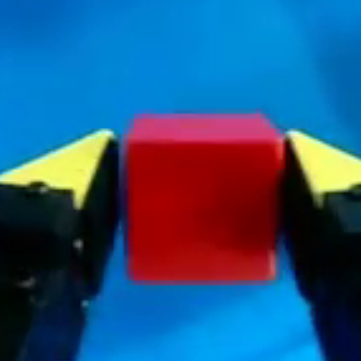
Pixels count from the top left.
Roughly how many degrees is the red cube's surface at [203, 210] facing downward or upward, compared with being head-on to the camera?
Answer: Down by 23°
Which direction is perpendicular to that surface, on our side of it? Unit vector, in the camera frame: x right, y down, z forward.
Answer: (-0.02, 0.34, -0.94)
